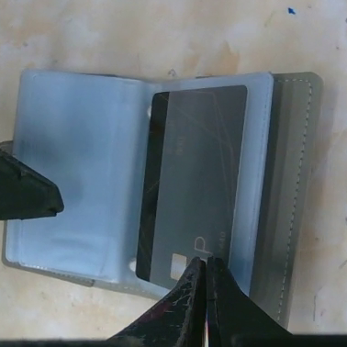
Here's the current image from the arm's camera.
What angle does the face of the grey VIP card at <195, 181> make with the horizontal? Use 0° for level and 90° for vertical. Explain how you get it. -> Normal (right, down, forward): [-0.68, -0.09, -0.73]
Up: [-0.39, -0.06, -0.92]
Result: 20 degrees.
